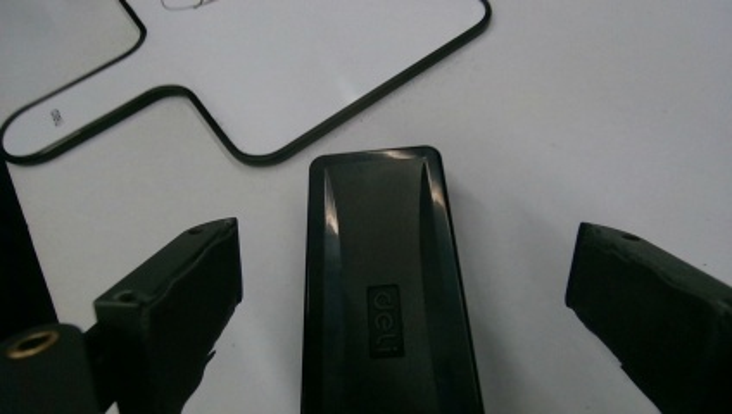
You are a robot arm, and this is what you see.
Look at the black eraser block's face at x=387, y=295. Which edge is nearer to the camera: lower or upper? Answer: Lower
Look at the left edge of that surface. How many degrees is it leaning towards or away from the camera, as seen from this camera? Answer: Away by 3°
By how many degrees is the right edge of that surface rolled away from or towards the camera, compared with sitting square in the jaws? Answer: Towards by 6°
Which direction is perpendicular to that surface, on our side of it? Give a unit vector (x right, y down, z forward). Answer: [-0.10, -0.46, -0.88]
